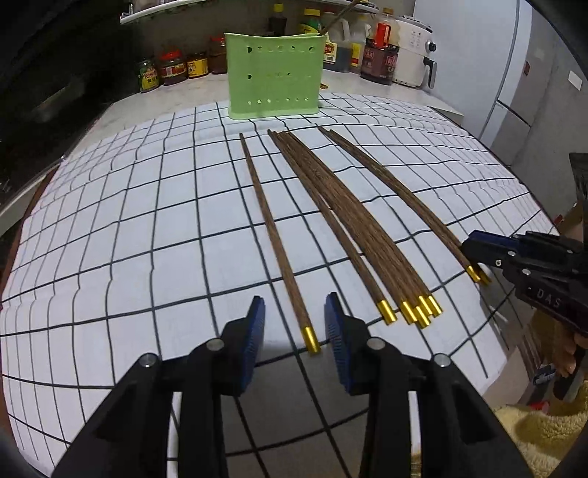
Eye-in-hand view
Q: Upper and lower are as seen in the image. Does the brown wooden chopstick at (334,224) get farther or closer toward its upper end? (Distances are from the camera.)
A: Farther.
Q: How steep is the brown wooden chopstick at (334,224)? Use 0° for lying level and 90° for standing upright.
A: 0°.
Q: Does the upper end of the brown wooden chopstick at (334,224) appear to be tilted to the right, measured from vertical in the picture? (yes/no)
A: No.
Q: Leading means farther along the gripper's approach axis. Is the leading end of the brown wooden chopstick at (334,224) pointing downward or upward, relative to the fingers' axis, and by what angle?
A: 40° up.
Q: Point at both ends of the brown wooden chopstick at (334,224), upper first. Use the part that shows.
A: (269,129) and (391,323)
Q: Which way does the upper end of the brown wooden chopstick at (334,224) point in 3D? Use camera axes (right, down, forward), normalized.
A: [-0.36, -0.75, 0.55]
